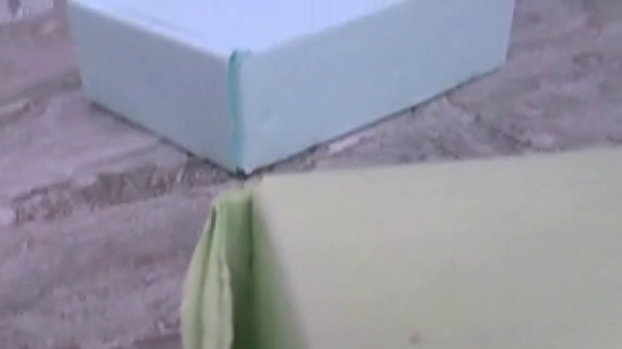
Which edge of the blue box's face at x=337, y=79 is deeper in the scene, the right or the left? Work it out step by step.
Normal (right, down, forward): x=0.69, y=0.29, z=-0.66
Result: Right.
